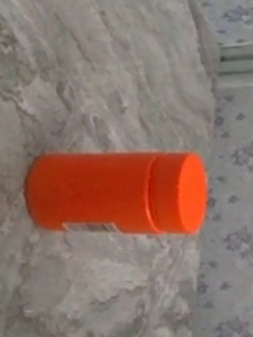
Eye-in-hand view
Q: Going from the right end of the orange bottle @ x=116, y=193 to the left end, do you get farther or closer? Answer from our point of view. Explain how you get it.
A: Ends: left x=24, y=190; right x=207, y=195
Axis, right to left (right, down, forward): (-0.90, -0.01, 0.43)
Result: farther
